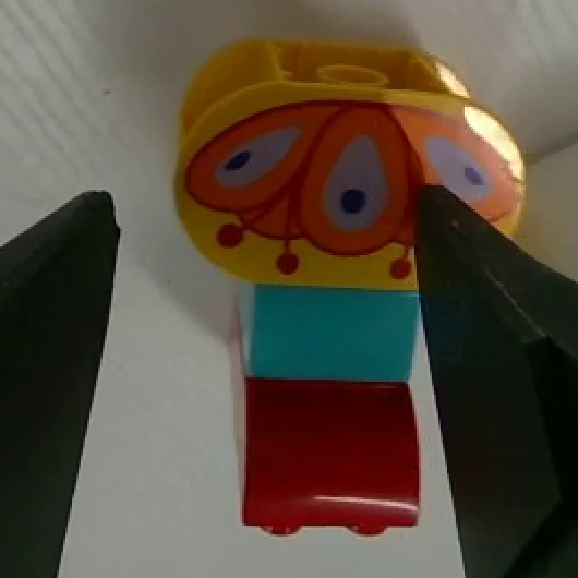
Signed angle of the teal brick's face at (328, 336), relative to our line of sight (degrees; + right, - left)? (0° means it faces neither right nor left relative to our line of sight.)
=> 5
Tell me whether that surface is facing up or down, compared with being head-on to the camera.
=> Down.
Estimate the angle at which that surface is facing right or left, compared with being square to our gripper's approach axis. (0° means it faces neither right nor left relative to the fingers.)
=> 3° right.
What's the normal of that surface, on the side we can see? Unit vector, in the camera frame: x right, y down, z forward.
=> (0.04, 0.41, -0.91)
